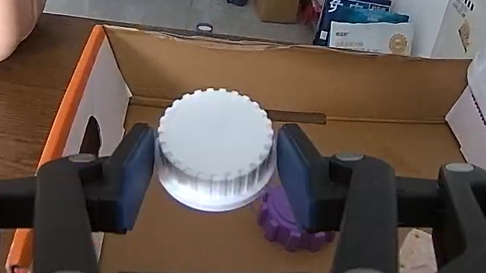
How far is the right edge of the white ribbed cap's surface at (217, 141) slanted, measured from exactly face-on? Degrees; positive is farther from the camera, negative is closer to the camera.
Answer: -3
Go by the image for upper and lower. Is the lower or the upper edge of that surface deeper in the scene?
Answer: The upper edge
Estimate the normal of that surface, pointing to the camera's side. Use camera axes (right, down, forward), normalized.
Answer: (0.00, -0.65, -0.76)
